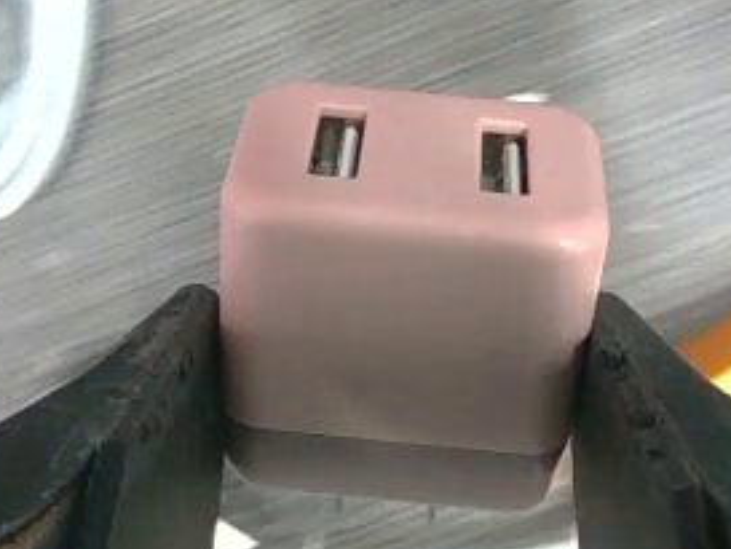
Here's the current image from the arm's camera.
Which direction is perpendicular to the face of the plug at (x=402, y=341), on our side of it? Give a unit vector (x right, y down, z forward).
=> [-0.09, 0.61, -0.79]
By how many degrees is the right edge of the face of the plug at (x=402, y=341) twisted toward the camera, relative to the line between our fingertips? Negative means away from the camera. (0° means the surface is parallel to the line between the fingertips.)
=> 3
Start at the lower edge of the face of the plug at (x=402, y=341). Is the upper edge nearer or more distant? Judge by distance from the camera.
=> nearer
